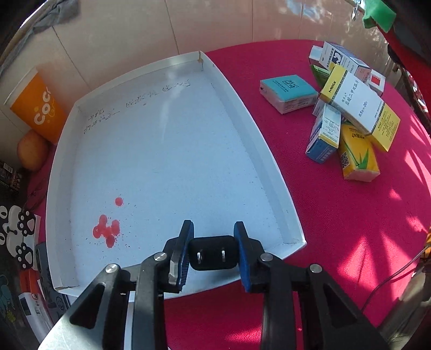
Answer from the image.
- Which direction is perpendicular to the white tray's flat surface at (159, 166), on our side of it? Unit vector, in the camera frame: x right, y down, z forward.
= [-0.05, -0.42, -0.91]
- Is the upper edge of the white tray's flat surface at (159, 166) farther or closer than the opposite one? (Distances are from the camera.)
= Farther
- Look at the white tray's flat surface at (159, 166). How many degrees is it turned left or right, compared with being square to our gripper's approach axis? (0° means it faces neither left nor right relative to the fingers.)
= 6 deg left
